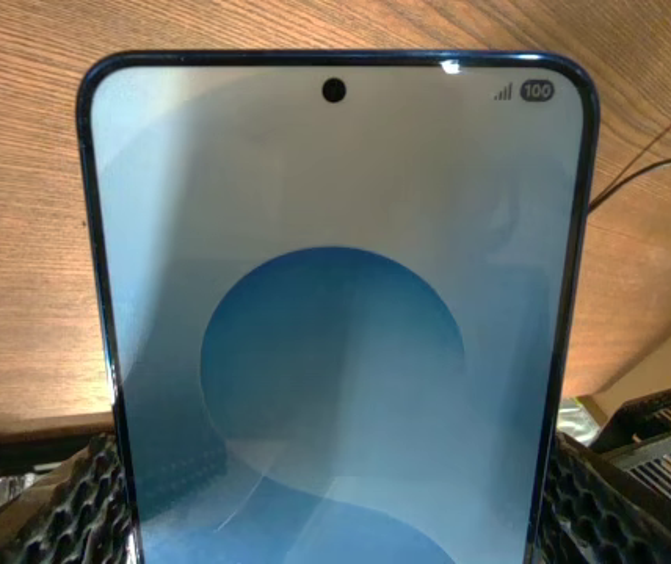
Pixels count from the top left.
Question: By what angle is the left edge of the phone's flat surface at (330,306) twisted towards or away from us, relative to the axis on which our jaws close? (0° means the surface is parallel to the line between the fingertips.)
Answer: 0°

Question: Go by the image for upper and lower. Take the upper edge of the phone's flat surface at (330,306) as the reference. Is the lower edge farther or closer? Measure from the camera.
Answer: Farther

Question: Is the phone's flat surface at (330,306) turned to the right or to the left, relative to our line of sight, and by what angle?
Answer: To the left by 1°

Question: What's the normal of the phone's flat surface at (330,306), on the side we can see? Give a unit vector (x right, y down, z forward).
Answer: x=0.00, y=0.26, z=-0.96

